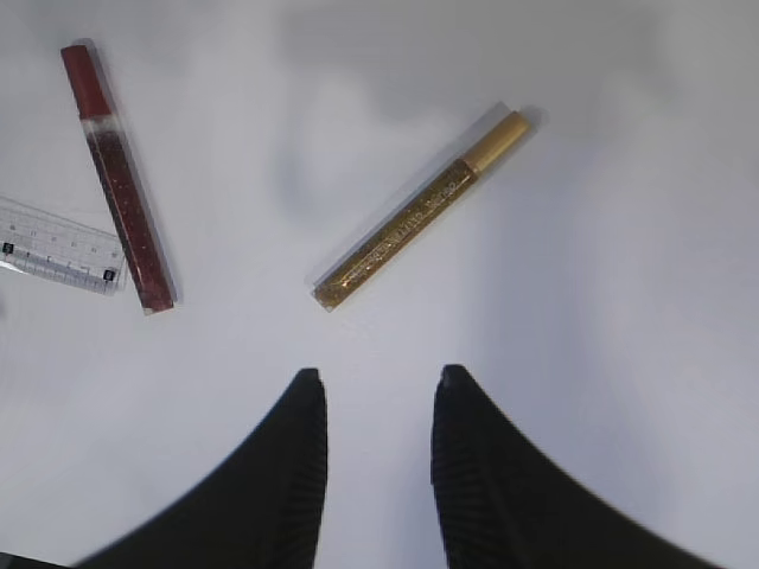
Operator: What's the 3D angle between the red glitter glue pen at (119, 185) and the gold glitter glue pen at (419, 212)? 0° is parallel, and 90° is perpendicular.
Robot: 61°
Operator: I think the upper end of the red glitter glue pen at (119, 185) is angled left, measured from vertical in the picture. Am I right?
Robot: yep
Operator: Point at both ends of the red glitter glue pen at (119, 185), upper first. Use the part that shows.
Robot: (75, 45) and (159, 311)
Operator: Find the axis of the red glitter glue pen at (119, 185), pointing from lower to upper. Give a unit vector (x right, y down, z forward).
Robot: (-0.23, -0.95, -0.20)
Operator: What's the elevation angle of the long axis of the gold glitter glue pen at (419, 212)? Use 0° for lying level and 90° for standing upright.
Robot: 0°
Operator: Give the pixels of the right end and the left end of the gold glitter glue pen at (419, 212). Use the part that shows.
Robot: (524, 117) and (320, 302)
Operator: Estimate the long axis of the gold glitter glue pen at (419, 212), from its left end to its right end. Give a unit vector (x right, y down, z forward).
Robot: (0.73, -0.65, -0.21)
